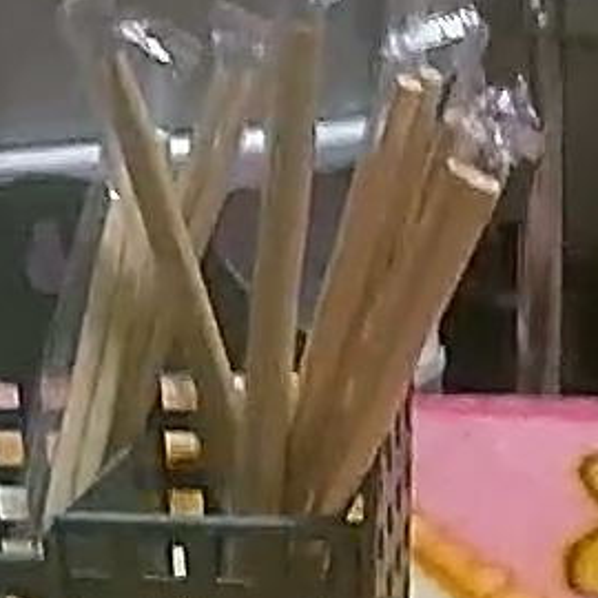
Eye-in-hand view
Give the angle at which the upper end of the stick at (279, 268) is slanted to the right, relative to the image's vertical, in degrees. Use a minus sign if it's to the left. 5
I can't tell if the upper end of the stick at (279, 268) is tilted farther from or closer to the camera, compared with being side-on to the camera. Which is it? Closer
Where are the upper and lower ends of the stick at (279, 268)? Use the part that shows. (301, 22) and (257, 515)
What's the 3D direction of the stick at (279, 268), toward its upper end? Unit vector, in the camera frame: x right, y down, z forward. (0.09, -0.98, -0.19)
